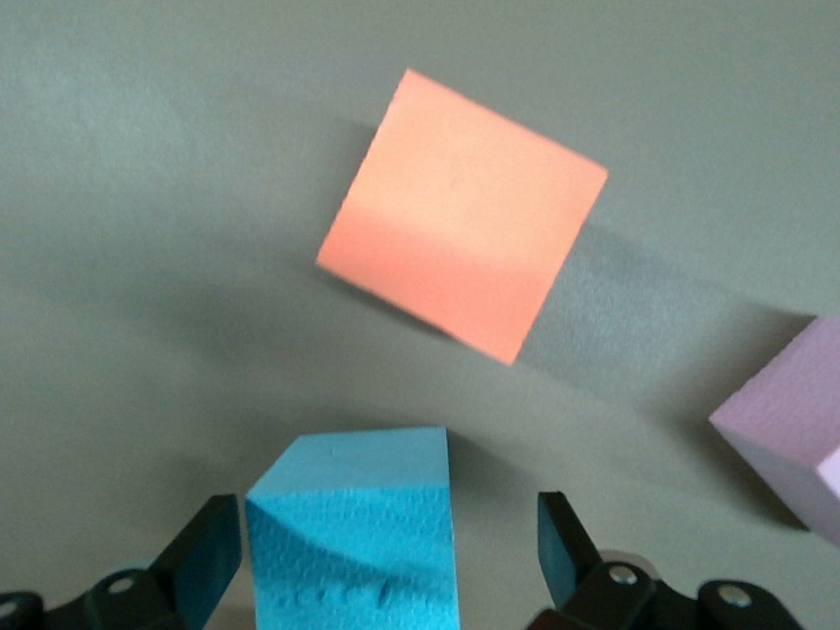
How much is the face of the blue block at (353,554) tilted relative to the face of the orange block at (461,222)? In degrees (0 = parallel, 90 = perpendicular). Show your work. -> Normal (right, down, forward): [-0.03, 0.02, -1.00]
Other normal: [-0.05, 0.06, -1.00]
Result: 2°
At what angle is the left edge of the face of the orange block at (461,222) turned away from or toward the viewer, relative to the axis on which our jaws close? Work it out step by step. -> Normal (right, down, forward): [-0.05, 0.06, -1.00]
Line between the fingertips: [1.00, -0.01, 0.00]
Result: 3° away
